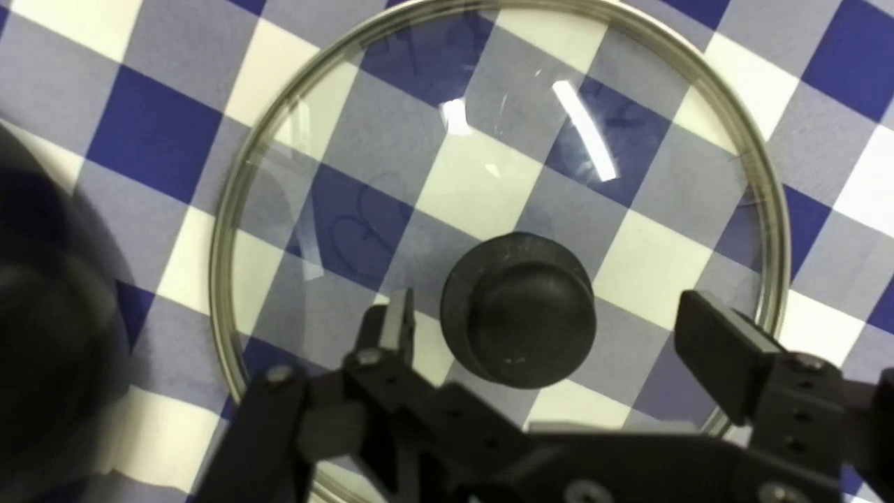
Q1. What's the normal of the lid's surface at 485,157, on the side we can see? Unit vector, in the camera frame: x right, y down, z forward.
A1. x=0.06, y=0.17, z=-0.98

